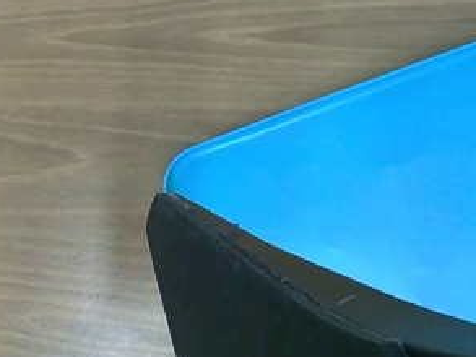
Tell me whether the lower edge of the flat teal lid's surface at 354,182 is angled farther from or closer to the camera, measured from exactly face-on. closer to the camera
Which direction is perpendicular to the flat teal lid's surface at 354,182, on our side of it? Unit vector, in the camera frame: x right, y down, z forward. [0.01, -0.17, -0.99]
